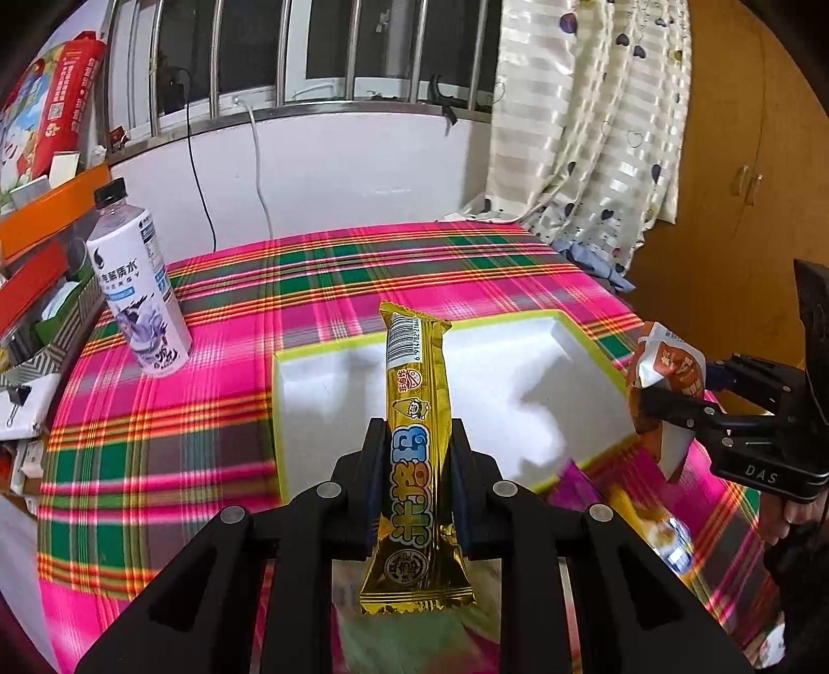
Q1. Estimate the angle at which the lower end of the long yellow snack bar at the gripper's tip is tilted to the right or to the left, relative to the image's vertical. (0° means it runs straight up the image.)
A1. right by 1°

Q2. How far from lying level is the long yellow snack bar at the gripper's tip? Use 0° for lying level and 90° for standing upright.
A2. 8°

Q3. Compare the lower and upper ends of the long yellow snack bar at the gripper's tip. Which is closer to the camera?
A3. lower

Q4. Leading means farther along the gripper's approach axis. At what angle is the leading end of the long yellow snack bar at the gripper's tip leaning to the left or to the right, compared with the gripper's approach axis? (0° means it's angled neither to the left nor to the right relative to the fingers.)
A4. 0°

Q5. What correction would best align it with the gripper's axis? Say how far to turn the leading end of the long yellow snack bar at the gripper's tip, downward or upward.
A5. turn it down by 36°

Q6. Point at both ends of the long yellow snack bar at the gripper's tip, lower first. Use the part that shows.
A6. (419, 615) and (415, 301)

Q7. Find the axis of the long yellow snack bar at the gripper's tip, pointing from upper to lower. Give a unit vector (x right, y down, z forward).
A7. [0.01, 0.75, -0.66]

